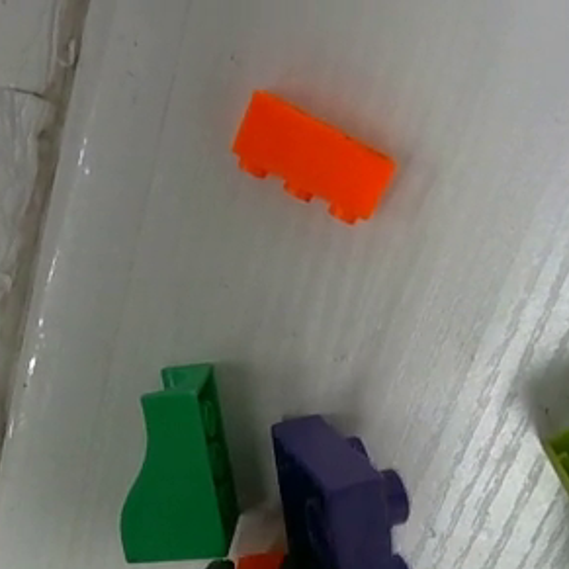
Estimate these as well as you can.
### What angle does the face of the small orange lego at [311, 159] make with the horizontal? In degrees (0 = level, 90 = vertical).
3 degrees

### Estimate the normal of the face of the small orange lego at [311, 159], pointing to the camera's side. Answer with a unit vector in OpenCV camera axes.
(-0.13, 0.22, -0.97)

